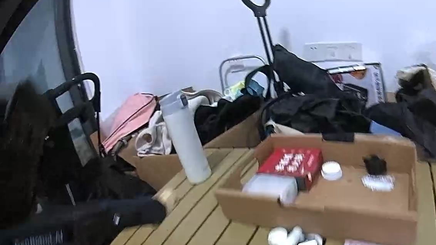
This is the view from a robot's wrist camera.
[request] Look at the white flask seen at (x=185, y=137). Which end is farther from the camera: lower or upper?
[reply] The lower end.
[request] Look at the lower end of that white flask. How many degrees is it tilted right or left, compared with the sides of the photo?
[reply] 18° right.
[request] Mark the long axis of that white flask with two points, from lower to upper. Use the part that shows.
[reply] (x=201, y=182) and (x=172, y=92)
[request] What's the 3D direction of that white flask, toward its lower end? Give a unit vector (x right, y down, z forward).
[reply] [0.25, 0.93, 0.27]
